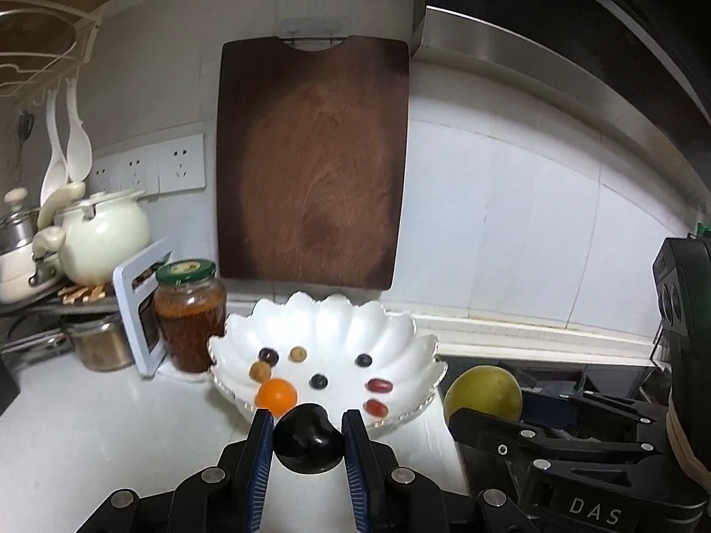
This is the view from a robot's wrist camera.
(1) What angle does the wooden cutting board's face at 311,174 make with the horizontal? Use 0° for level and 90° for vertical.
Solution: 89°
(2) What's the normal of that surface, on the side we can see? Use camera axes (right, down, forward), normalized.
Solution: [0.02, 0.28, -0.96]
